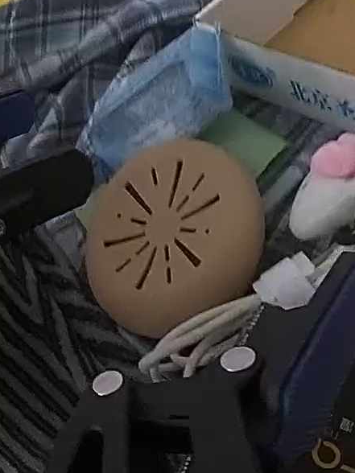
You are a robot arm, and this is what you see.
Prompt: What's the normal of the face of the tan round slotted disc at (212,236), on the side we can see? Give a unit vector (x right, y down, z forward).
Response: [-0.44, -0.46, -0.77]

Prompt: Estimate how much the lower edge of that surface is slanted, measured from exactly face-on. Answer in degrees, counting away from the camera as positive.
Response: -29

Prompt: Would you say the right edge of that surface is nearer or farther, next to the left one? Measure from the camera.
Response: nearer

